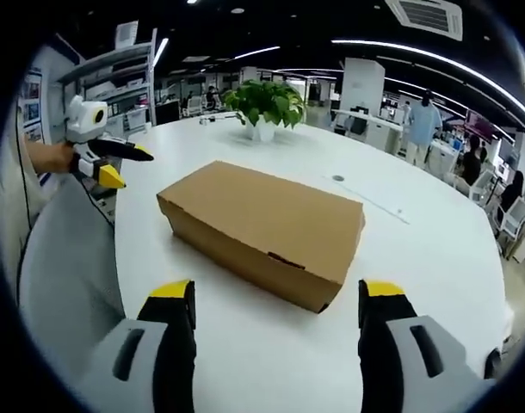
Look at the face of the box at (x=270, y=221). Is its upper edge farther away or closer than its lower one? farther away
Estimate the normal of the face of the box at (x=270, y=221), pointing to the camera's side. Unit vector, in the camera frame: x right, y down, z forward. x=0.00, y=-0.80, z=-0.60
